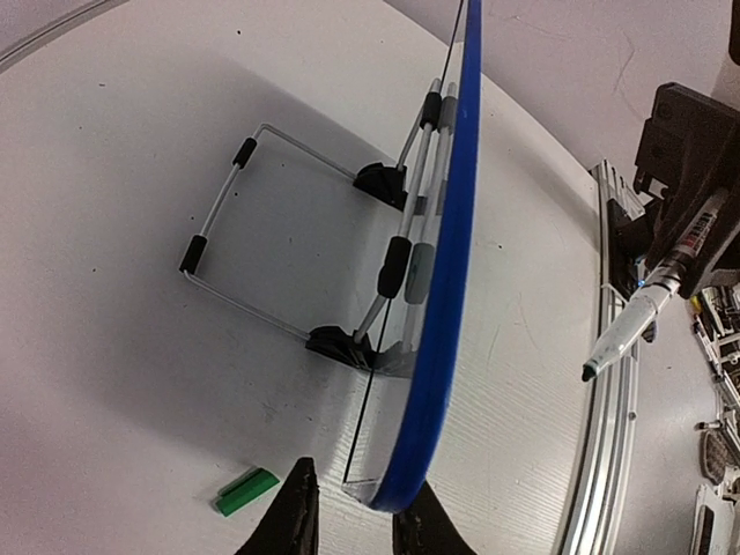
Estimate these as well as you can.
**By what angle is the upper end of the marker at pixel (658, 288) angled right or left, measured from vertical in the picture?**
Right by 36°.

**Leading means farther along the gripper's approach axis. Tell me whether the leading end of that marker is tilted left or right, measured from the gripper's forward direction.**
Right.

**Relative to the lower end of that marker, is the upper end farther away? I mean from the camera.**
Yes.

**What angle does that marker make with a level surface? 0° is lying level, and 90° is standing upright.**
21°.

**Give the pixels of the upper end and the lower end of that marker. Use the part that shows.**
(721, 187) and (584, 380)

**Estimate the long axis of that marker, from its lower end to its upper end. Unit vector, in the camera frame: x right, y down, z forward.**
[0.81, -0.53, 0.26]

